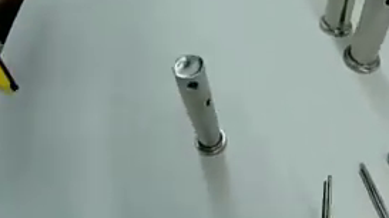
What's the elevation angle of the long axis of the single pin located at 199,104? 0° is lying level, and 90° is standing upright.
88°
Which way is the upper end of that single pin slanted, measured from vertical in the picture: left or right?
left
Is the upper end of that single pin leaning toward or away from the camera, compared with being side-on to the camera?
toward the camera
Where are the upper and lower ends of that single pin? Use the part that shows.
184,55 and 216,153
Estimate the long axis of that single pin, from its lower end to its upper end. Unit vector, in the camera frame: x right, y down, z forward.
(-0.21, -0.58, -0.78)
